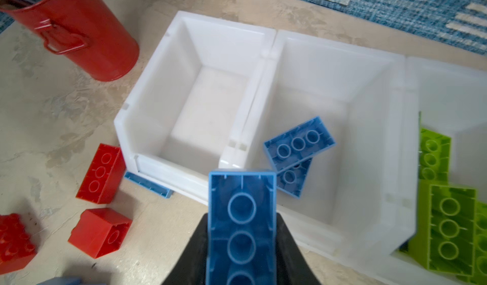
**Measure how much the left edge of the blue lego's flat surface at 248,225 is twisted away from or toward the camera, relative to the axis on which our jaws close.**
2 degrees toward

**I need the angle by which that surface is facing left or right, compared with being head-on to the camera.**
5 degrees right

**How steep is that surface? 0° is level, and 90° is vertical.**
12 degrees

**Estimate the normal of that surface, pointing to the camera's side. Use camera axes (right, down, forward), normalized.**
(0.06, -0.12, -0.99)

